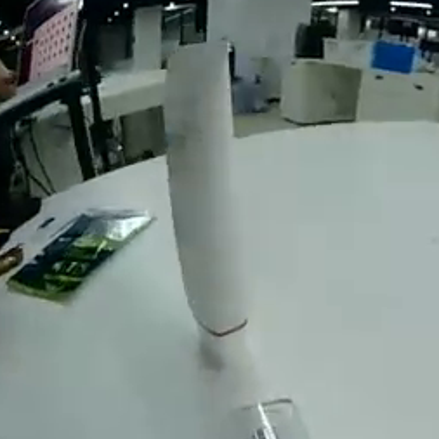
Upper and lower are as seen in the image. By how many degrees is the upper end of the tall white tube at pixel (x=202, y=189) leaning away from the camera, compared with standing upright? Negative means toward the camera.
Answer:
6
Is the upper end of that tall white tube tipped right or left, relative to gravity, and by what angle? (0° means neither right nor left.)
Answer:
0°
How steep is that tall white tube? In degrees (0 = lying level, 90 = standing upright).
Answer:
84°
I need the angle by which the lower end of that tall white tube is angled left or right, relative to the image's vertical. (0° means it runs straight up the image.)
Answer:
5° right
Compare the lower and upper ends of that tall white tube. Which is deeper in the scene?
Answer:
the lower end
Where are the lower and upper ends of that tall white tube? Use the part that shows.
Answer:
(x=223, y=334) and (x=196, y=45)
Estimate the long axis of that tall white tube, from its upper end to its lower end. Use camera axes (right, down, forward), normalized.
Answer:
(0.11, 0.92, 0.38)
